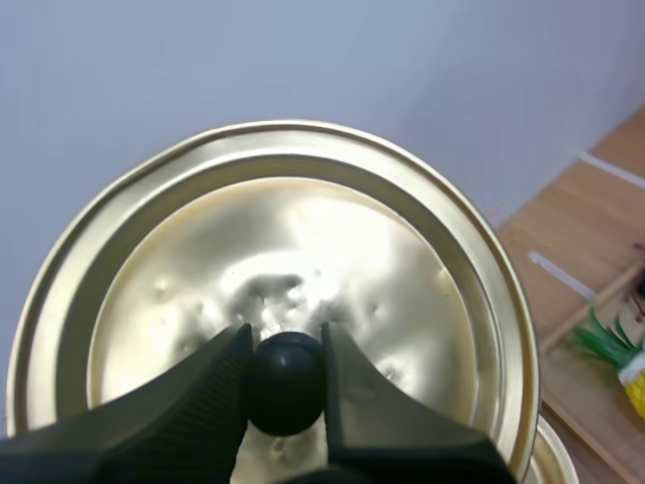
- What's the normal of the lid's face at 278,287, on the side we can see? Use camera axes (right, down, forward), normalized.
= [0.05, -0.13, -0.99]
